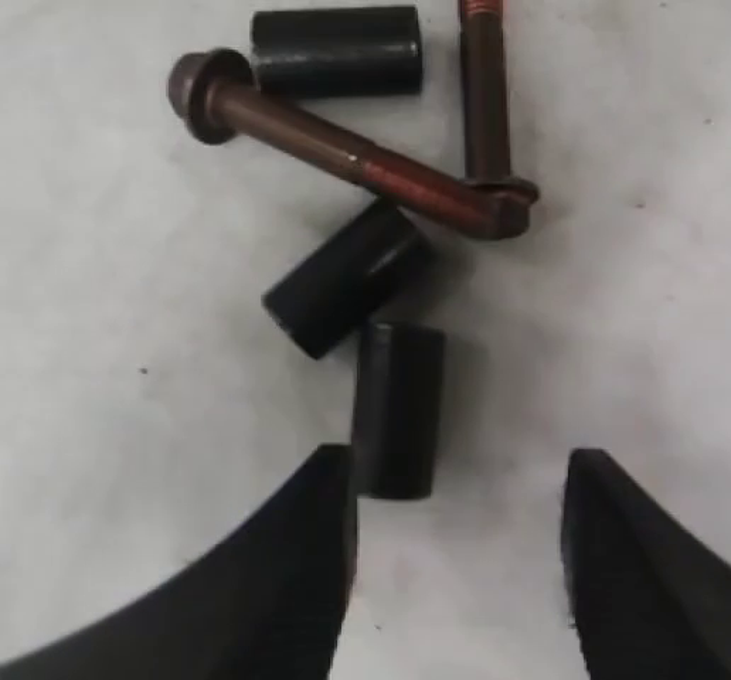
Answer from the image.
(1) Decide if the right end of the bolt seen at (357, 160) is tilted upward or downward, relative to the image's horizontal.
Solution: down
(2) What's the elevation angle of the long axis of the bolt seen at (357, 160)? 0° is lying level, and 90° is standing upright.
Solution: 6°
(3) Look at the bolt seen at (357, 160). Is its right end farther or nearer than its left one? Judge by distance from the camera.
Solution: nearer
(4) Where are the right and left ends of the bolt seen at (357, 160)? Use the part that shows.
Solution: (521, 236) and (171, 73)
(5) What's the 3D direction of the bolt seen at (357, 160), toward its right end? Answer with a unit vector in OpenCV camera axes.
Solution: (0.85, 0.44, -0.27)
